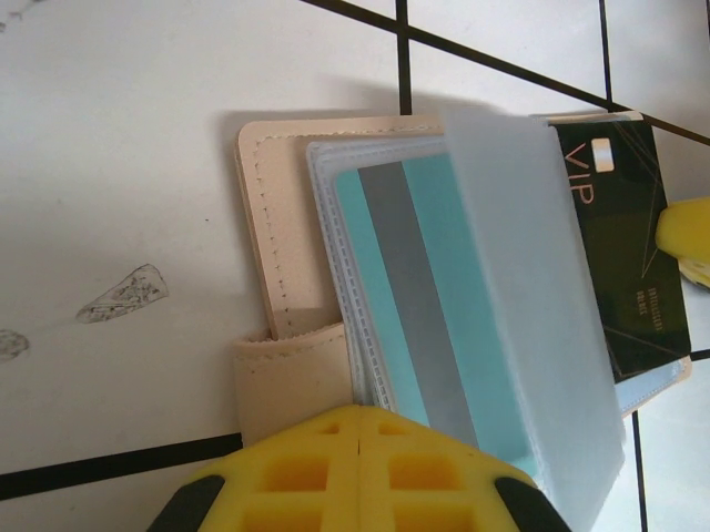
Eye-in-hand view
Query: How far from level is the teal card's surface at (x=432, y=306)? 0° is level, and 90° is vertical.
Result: 2°
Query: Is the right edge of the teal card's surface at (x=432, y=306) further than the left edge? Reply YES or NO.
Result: YES
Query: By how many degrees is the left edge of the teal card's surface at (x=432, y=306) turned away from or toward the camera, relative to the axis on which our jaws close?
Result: 29° toward
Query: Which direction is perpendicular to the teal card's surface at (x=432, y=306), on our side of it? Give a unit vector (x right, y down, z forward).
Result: [0.49, -0.10, -0.87]
